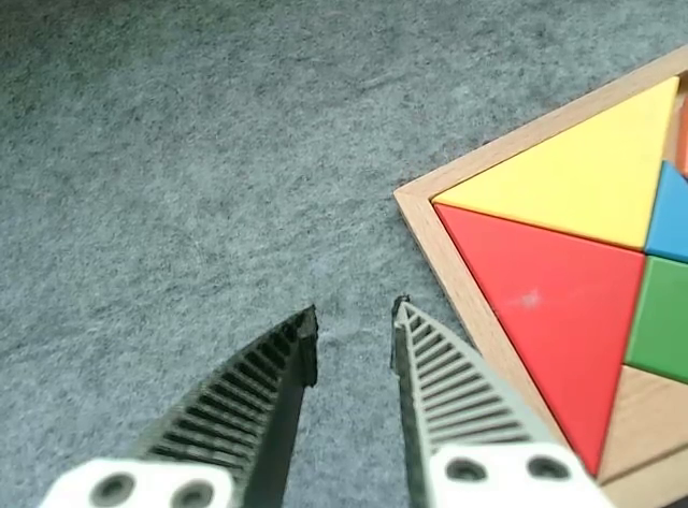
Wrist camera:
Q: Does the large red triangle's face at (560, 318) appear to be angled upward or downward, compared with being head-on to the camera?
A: upward
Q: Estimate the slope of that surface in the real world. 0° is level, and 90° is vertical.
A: 2°
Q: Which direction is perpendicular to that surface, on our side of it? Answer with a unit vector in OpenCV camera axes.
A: [-0.26, -0.35, -0.90]
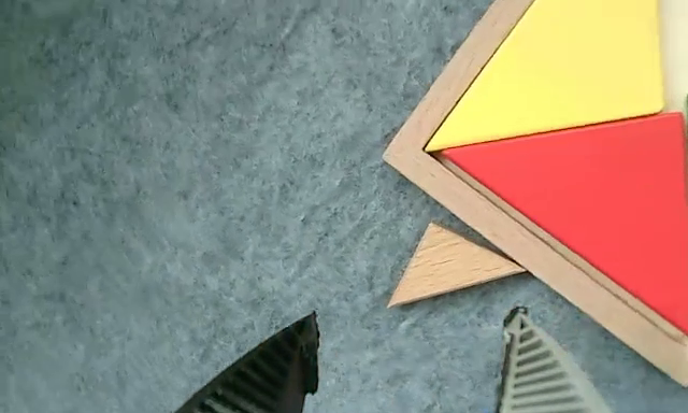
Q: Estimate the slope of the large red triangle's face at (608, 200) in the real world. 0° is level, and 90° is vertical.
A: 1°
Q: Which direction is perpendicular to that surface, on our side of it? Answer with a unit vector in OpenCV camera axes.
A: [-0.28, 0.09, -0.96]
